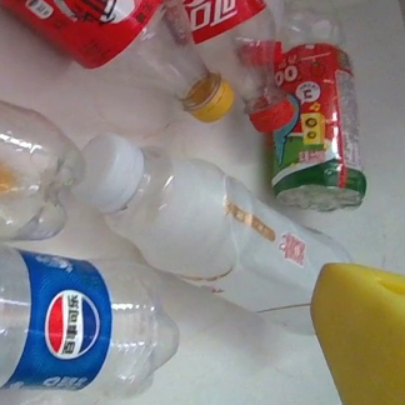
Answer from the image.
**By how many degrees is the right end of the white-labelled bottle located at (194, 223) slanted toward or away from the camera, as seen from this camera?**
38° away

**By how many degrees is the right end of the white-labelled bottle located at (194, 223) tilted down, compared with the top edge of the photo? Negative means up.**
31

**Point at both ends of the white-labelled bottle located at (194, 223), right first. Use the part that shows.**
(328, 303) and (81, 154)

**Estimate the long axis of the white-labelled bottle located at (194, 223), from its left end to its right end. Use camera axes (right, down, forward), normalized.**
(0.70, 0.43, 0.57)

